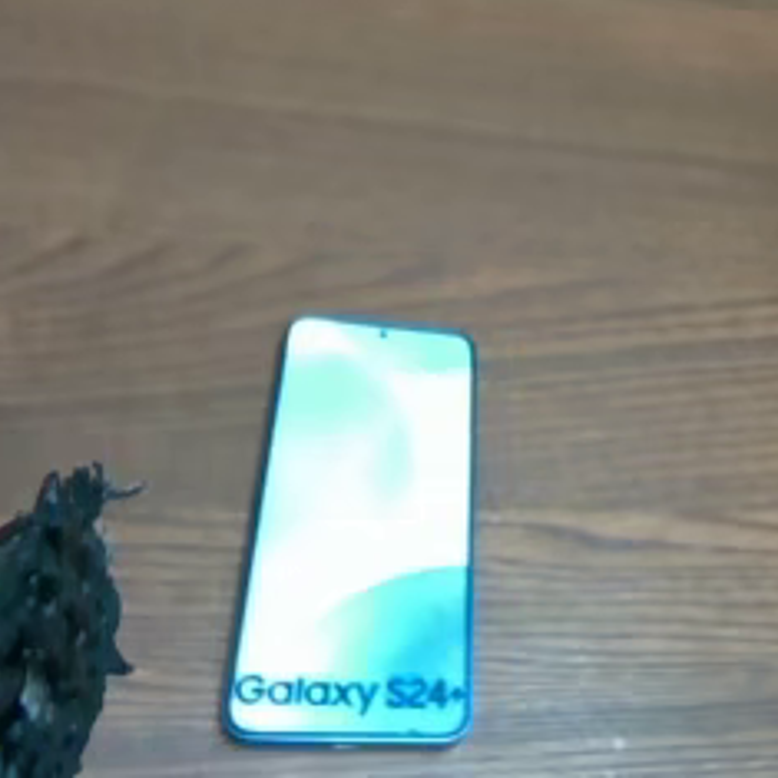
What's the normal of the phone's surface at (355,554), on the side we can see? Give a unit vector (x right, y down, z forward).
(0.12, -0.56, -0.82)
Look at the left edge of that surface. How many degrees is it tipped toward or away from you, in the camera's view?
6 degrees toward.
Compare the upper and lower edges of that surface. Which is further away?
Upper.
